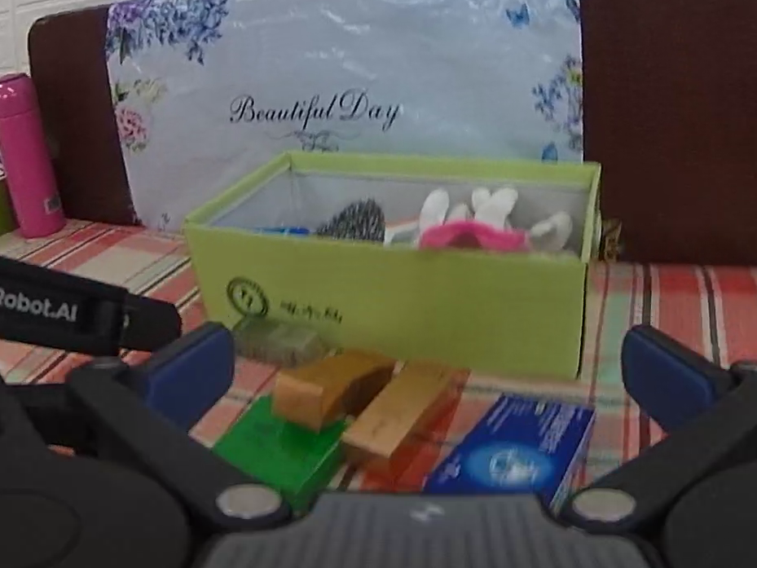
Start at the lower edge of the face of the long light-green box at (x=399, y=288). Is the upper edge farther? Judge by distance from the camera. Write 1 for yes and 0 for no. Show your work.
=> Normal (right, down, forward): (-0.37, 0.50, -0.78)
Result: 0
